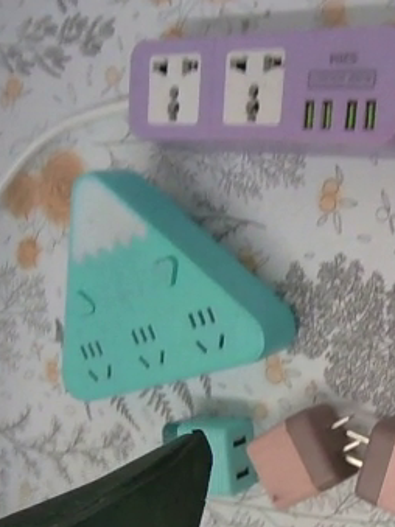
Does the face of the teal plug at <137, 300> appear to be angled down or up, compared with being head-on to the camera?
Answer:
Down
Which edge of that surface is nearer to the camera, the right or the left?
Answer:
Right
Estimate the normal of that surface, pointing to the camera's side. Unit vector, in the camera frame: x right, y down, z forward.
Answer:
[-0.62, 0.16, -0.77]
